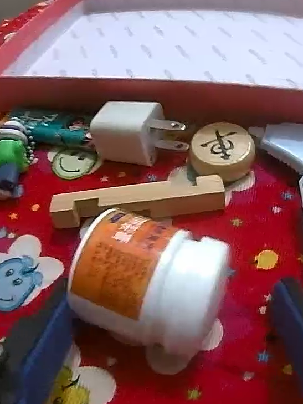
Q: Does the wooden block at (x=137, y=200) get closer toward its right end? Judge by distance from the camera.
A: Yes.
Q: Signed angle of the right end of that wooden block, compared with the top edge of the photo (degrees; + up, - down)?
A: 4
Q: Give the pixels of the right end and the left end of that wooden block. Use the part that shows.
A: (x=224, y=194) and (x=49, y=206)
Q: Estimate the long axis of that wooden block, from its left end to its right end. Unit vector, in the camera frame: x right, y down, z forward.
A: (0.99, -0.07, -0.10)
